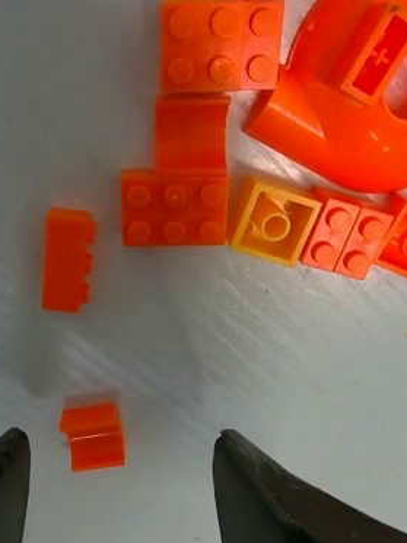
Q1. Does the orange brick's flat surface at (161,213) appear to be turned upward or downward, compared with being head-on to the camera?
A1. downward

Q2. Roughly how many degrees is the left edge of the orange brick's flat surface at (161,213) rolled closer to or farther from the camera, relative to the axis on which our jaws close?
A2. 0 degrees

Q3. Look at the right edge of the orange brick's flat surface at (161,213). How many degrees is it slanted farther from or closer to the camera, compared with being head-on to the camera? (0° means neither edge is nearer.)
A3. 3 degrees farther from the camera

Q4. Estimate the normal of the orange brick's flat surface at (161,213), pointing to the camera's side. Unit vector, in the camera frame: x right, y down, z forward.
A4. [0.12, 0.36, -0.92]

